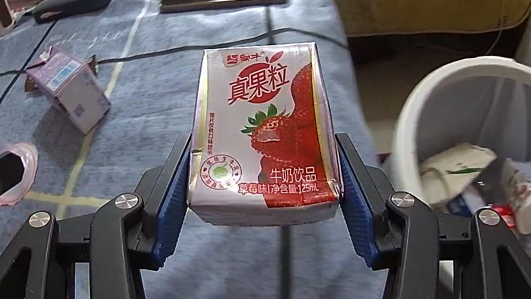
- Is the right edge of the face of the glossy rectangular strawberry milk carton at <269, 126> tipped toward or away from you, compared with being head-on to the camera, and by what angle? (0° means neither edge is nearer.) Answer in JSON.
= {"direction": "toward", "degrees": 6}
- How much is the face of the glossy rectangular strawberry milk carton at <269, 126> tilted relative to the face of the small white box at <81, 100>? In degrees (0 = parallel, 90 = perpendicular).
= 87°
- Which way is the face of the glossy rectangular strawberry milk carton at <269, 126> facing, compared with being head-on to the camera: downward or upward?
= up
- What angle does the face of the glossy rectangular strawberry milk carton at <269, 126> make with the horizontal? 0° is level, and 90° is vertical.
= 12°
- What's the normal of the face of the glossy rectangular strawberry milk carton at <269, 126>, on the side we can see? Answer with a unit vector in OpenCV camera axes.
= x=-0.10, y=-0.37, z=-0.93
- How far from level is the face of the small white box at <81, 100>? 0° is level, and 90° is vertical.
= 88°
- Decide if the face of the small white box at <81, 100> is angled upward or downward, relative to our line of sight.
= down
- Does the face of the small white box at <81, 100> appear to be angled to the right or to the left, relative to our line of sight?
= right
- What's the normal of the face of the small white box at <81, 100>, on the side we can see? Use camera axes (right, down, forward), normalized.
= x=0.86, y=0.39, z=-0.31
